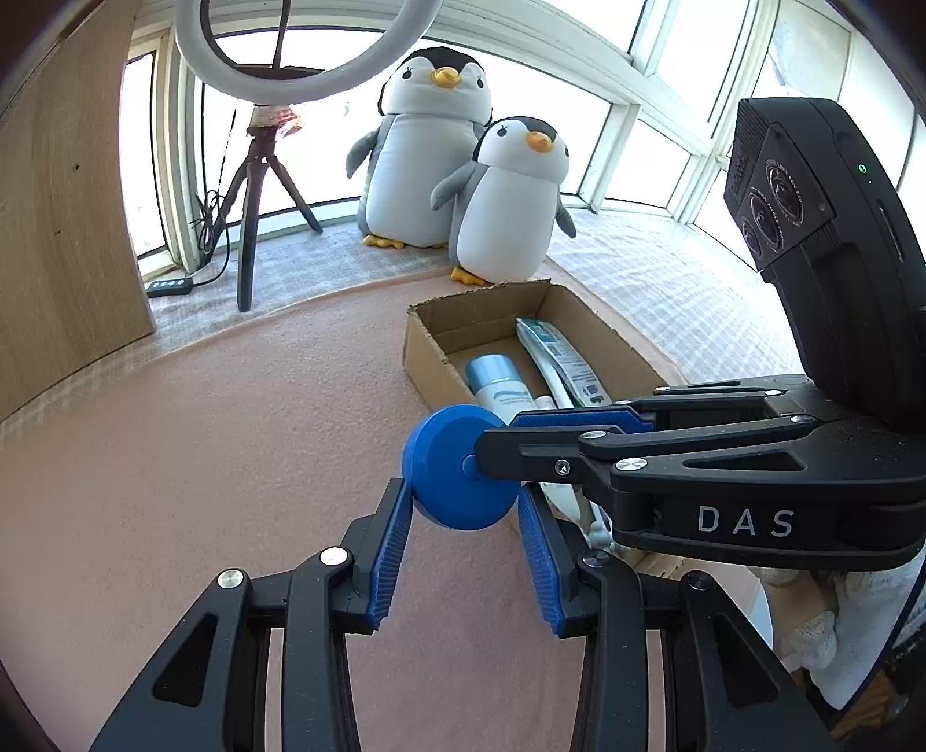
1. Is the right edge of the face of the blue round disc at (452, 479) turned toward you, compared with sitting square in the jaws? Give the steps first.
Normal (right, down, forward): x=0.23, y=-0.30, z=-0.93
Line between the fingertips: x=1.00, y=0.01, z=0.01
Result: no
